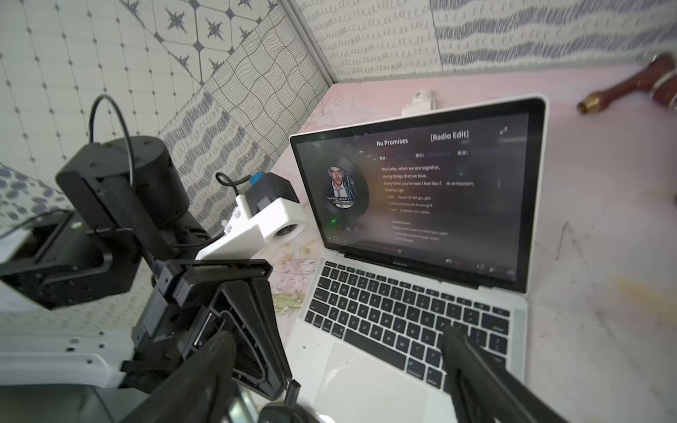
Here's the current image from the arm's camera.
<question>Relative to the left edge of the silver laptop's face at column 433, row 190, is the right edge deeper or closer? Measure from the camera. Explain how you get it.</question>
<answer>Normal (right, down, forward): x=-0.54, y=0.53, z=-0.66
Result: Closer.</answer>
